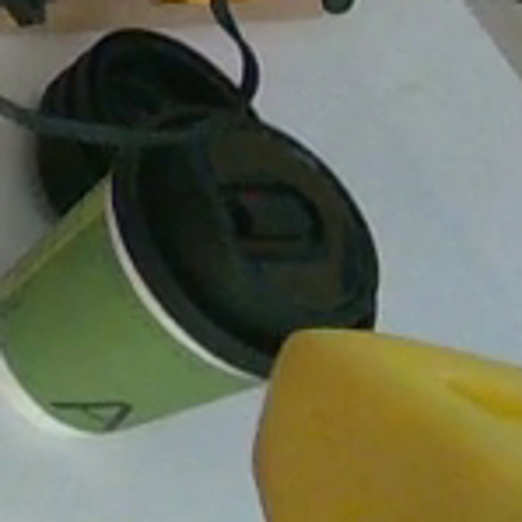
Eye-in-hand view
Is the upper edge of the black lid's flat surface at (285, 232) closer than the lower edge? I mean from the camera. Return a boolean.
False

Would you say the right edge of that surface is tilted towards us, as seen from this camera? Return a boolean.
False

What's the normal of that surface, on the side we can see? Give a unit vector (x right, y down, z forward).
x=0.67, y=-0.38, z=-0.63

